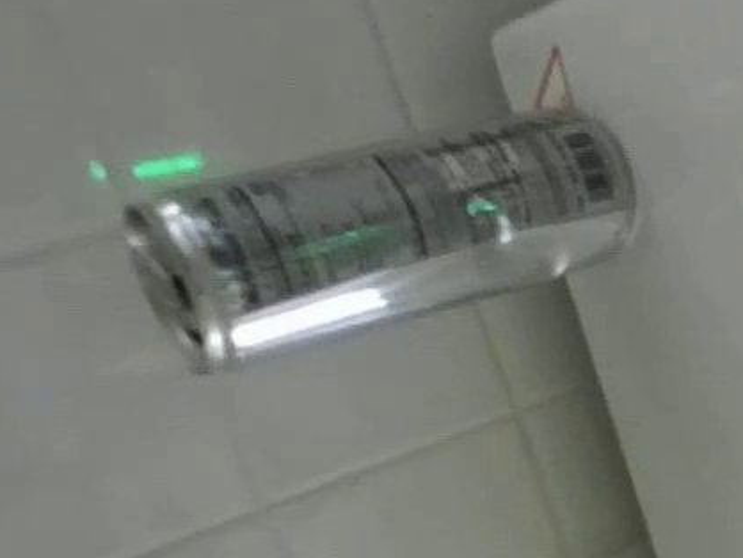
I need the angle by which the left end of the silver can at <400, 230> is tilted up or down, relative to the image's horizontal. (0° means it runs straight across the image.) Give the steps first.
Ends: left <146, 295>; right <630, 171>
Result: 14 degrees down
